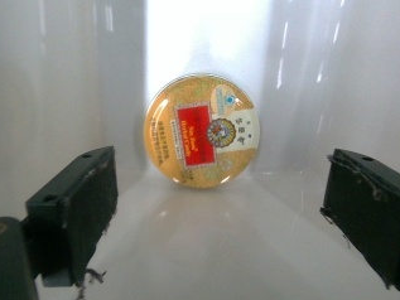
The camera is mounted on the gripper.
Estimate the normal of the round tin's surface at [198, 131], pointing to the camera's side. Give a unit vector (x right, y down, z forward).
[-0.02, 0.30, -0.95]
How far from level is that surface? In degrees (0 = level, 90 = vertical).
5°.
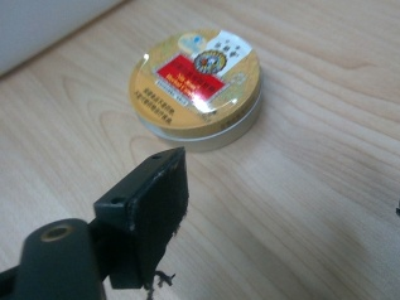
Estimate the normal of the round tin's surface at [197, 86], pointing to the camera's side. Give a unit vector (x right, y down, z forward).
[-0.26, -0.47, -0.84]
